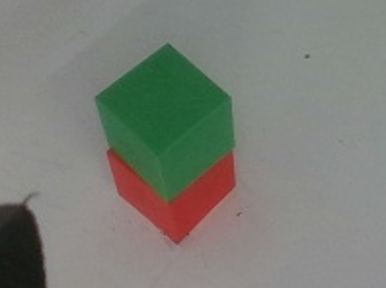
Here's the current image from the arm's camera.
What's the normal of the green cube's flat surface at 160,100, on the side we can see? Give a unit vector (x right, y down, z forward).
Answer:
[-0.07, -0.44, -0.89]
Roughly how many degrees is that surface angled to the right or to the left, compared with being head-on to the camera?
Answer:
to the left by 6 degrees
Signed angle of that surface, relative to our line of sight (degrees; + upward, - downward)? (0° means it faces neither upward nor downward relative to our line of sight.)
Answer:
29
